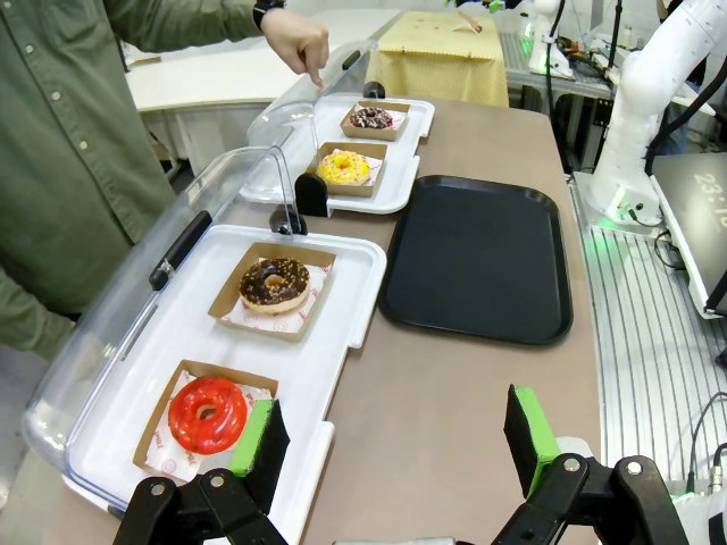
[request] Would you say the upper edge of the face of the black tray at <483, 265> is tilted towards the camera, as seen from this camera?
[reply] no
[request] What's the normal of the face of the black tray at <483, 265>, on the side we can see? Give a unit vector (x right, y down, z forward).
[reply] (-0.06, -0.70, -0.71)
